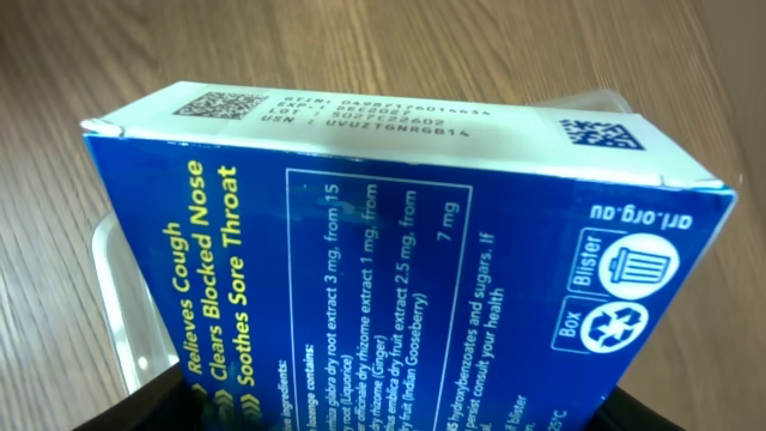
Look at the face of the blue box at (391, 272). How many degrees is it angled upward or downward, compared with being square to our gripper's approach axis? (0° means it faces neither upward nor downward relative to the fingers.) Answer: 3° down
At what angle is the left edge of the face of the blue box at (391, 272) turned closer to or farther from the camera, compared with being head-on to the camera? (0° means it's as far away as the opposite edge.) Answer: 4° farther
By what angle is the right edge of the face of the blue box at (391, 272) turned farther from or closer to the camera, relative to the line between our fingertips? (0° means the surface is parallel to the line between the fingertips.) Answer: 5° closer
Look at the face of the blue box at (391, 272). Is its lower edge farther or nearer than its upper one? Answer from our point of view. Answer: farther
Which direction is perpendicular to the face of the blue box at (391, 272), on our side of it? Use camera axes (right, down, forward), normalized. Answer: (-0.08, 0.46, -0.88)
